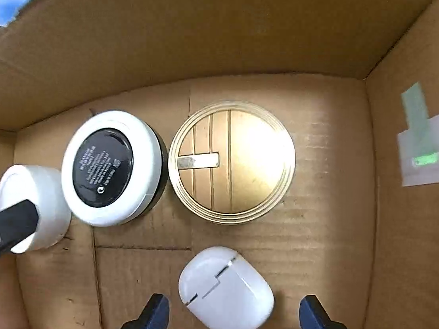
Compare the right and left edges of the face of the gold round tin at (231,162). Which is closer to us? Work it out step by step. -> Normal (right, down, forward): (-0.19, -0.14, -0.97)
Result: The right edge
